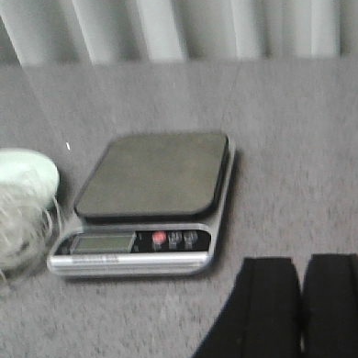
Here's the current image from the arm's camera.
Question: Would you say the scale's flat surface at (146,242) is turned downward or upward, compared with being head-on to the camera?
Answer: up

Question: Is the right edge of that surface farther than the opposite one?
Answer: no

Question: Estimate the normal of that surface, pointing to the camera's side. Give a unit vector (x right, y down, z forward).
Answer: (-0.23, -0.69, -0.68)

